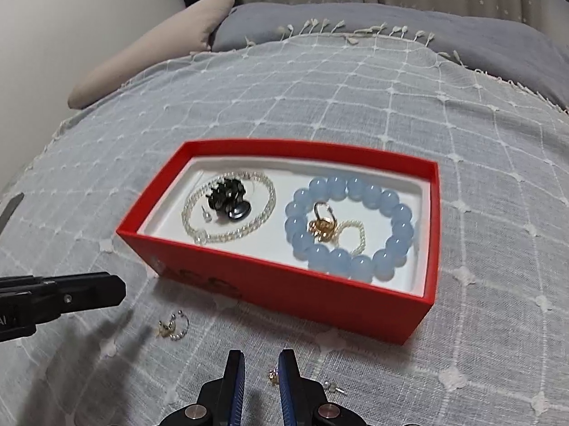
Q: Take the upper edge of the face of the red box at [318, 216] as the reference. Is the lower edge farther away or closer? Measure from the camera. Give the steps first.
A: Normal (right, down, forward): x=-0.24, y=-0.62, z=-0.75
Result: Closer.
